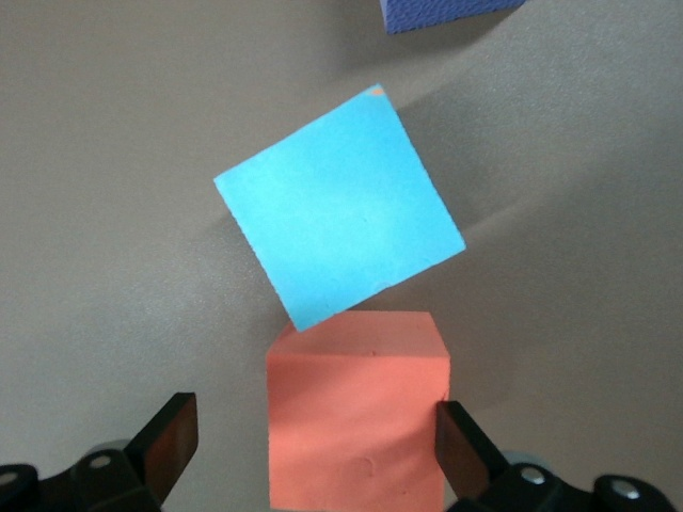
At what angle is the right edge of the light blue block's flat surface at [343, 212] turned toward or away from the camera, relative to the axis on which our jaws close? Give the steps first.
Normal (right, down, forward): x=-0.09, y=0.12, z=-0.99
Line between the fingertips: x=1.00, y=-0.02, z=-0.01
Result: 5 deg toward

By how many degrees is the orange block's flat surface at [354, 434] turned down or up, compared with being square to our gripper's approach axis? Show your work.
Normal (right, down, forward): x=-0.07, y=0.08, z=-0.99
Fingers: x=0.01, y=-0.08, z=1.00
Result: 0 deg

